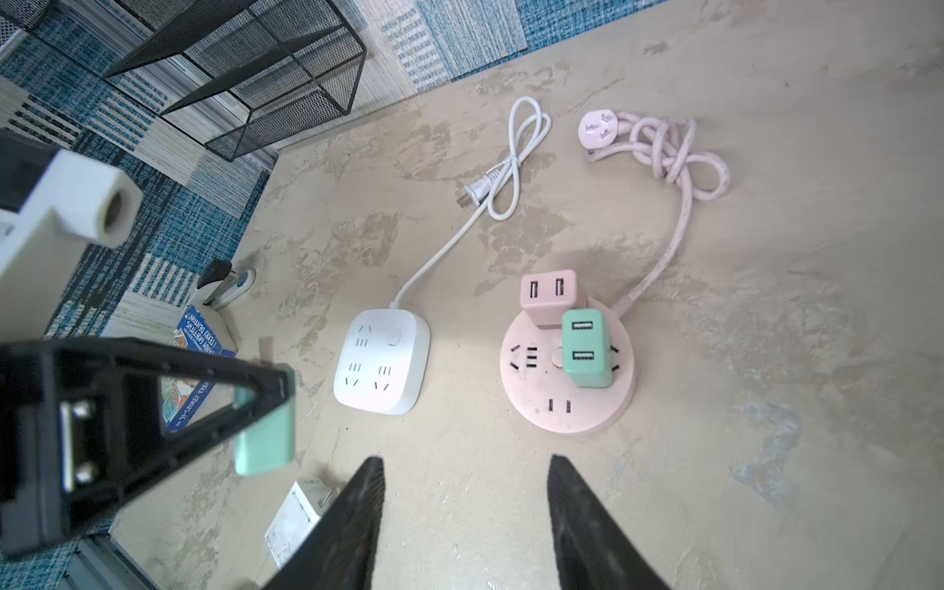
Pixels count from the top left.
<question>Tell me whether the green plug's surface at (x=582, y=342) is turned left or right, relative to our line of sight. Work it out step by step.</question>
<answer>Normal (right, down, forward): (-0.42, -0.38, -0.82)
Result: left</answer>
